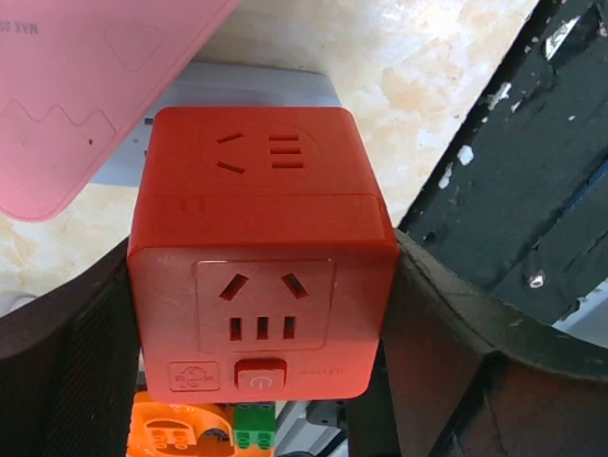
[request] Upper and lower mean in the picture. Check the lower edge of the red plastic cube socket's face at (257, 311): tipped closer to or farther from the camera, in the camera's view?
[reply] farther
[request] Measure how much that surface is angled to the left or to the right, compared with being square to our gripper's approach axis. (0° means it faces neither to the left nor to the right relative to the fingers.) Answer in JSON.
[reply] {"direction": "right", "degrees": 5}
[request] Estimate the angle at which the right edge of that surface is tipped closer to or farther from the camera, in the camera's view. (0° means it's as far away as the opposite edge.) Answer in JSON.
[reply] {"direction": "farther", "degrees": 5}
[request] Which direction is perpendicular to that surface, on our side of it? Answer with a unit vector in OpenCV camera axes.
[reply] [0.13, 0.57, -0.81]
